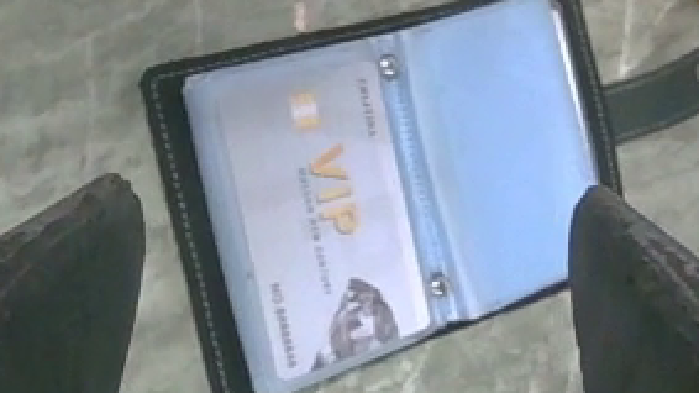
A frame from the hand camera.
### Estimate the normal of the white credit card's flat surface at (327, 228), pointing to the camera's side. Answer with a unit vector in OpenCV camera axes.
[0.47, -0.01, -0.88]

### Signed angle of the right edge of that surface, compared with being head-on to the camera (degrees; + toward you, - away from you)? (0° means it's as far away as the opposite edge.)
-27

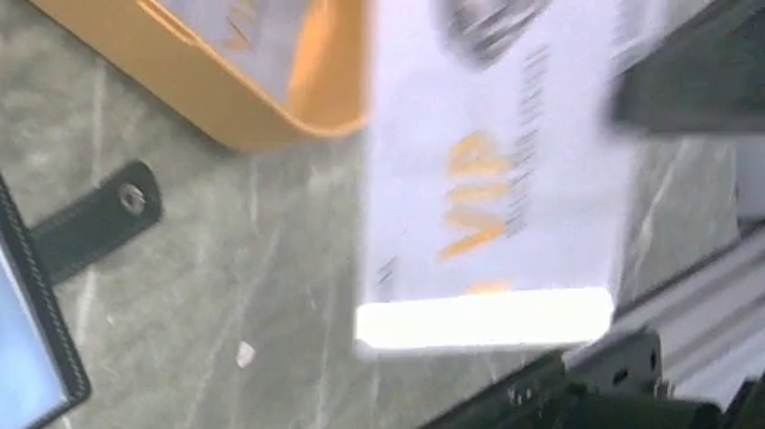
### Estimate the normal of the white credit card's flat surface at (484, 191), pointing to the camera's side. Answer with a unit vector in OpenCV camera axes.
[0.24, 0.11, -0.96]

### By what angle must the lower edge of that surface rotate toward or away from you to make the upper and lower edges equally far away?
Turn it 6° toward me

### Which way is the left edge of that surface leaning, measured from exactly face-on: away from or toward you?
Toward

